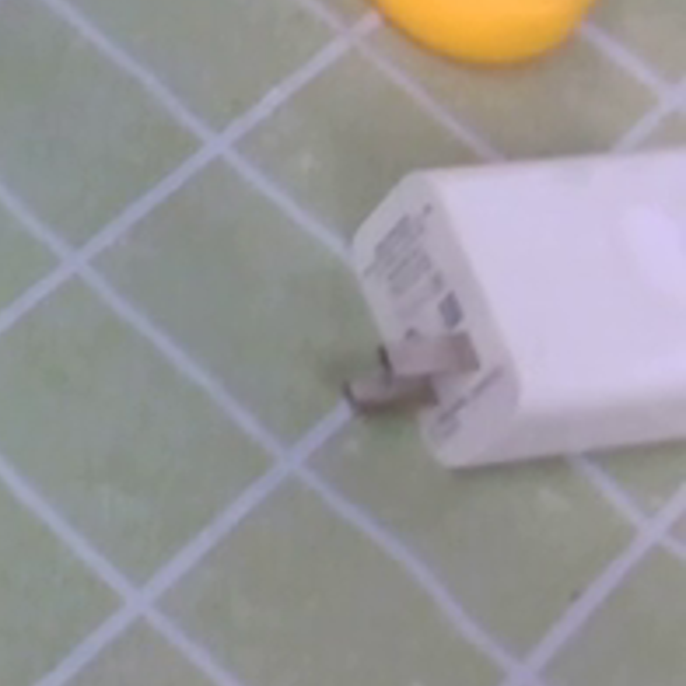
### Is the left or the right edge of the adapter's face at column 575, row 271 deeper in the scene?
right

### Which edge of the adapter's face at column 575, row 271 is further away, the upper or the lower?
upper

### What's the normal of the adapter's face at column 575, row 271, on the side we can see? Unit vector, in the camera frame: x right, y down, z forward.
x=0.44, y=-0.45, z=-0.78

